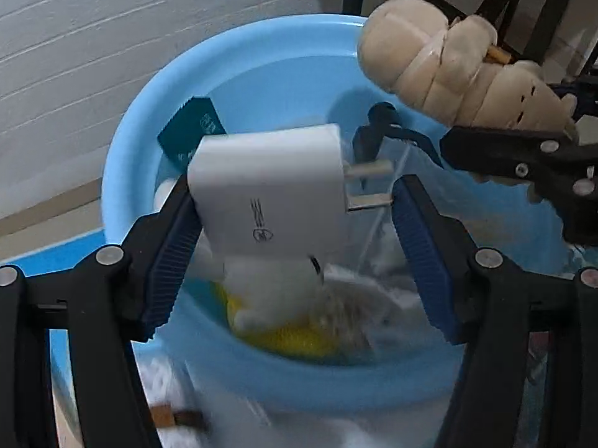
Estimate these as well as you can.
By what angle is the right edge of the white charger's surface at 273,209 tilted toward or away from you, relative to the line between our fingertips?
0 degrees.

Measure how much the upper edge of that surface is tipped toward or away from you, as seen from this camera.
Toward by 38 degrees.

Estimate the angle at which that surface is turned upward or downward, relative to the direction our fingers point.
Down by 4 degrees.

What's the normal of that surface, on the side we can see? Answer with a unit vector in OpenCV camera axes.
x=0.01, y=0.65, z=-0.76

